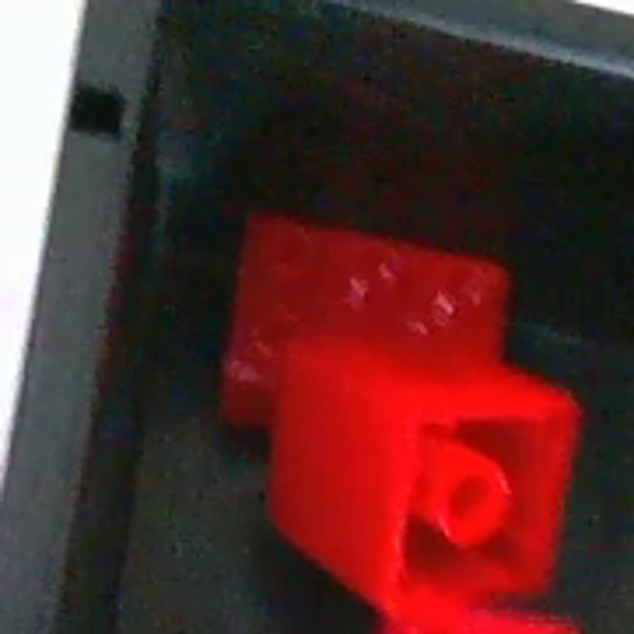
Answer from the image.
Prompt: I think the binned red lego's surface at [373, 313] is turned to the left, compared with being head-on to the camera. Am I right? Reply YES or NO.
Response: NO

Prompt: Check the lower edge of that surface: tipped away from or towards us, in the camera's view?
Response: Towards us.

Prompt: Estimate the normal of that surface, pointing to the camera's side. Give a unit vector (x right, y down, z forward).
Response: (0.13, -0.35, -0.93)

